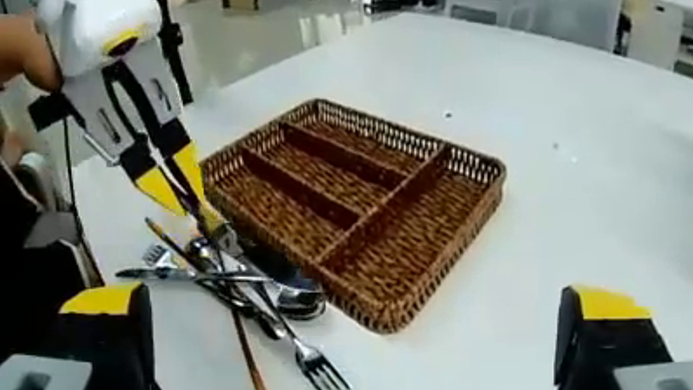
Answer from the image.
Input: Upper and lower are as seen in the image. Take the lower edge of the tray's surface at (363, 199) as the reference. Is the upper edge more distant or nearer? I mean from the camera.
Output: more distant
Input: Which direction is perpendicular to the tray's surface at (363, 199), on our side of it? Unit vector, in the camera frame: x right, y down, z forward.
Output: x=-0.10, y=-0.73, z=-0.67
